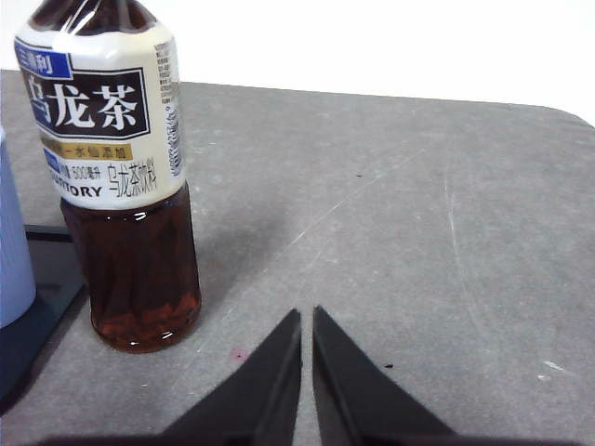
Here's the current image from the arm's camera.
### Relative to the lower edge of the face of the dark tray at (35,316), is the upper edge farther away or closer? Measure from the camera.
Farther away.

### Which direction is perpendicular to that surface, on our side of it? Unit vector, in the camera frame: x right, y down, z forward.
[-0.01, -0.82, -0.57]

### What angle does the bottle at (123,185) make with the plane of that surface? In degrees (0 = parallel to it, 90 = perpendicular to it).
87 degrees.

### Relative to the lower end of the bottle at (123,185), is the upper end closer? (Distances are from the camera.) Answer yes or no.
Yes.

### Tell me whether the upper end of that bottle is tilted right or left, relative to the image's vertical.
Left.

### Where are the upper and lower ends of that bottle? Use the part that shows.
(84,0) and (157,349)

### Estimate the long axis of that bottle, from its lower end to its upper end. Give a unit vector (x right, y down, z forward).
[0.05, -0.82, -0.57]

